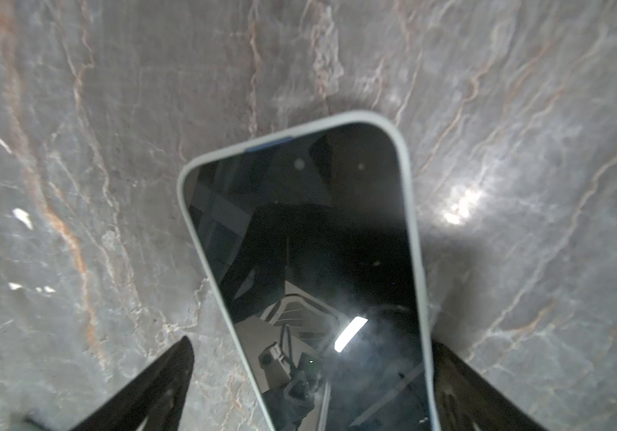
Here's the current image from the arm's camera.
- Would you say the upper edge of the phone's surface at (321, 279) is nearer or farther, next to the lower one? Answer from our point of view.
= nearer
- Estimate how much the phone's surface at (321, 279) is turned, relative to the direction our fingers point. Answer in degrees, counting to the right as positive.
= -14
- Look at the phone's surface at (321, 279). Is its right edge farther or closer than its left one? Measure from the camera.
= closer
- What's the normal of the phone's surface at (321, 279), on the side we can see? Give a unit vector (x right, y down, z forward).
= x=-0.24, y=0.30, z=-0.92
